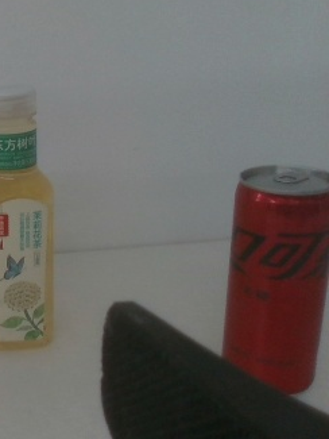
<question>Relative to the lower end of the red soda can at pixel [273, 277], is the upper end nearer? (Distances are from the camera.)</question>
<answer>yes</answer>
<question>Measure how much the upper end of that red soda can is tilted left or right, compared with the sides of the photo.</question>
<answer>right by 1°</answer>
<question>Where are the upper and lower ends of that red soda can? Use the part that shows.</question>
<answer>[274, 167] and [271, 390]</answer>
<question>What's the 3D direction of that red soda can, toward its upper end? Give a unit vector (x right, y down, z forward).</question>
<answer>[-0.05, -0.86, -0.50]</answer>
